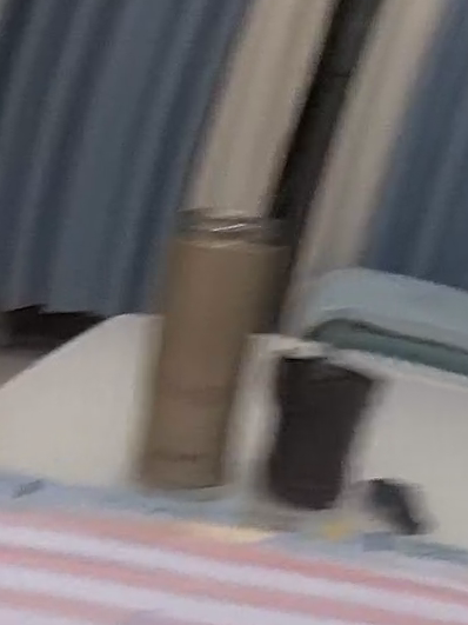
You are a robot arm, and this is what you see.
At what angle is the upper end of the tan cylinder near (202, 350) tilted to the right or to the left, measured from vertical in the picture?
10 degrees right
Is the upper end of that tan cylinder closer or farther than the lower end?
Closer
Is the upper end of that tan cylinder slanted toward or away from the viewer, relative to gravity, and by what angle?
0 degrees
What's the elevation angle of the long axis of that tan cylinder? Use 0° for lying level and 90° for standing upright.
89 degrees
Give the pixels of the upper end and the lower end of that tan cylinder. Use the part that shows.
(231, 210) and (180, 492)
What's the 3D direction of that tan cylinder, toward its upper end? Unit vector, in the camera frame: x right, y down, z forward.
[0.17, -0.97, -0.16]
